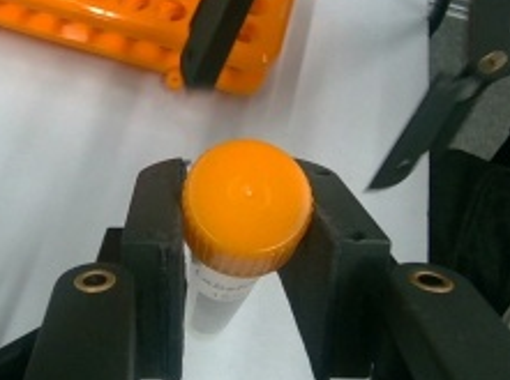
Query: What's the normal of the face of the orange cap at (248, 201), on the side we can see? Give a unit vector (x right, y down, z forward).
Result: (0.07, -0.43, -0.90)
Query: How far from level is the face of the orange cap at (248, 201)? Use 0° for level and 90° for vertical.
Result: 8 degrees
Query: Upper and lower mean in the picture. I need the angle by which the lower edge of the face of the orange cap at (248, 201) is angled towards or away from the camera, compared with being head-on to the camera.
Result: towards by 24 degrees
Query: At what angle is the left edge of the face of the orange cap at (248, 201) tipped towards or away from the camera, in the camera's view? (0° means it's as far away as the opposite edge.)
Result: towards by 4 degrees
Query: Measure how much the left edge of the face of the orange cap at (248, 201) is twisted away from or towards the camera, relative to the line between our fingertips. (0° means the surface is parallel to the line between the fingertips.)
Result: away by 3 degrees
